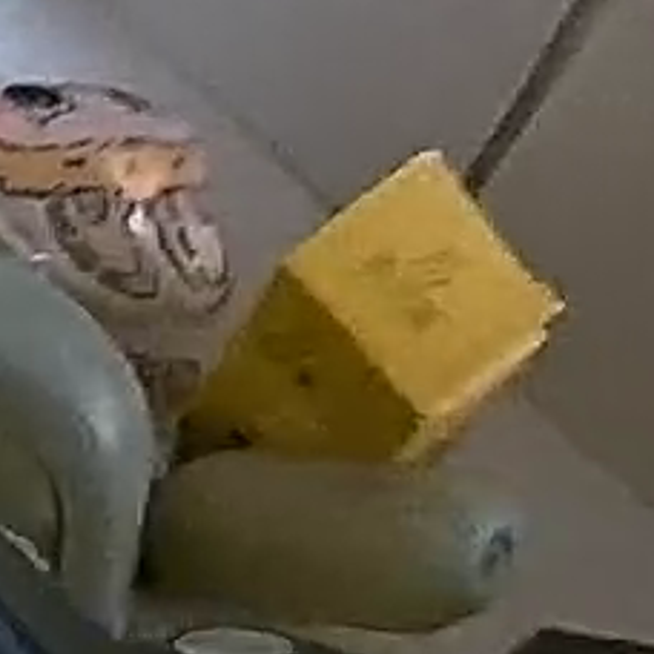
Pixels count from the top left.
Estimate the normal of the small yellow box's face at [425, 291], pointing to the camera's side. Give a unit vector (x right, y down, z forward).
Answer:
[0.31, -0.43, -0.85]
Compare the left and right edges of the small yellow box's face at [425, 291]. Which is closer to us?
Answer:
left
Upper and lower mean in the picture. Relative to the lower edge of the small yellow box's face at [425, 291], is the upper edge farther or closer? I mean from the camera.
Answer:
farther
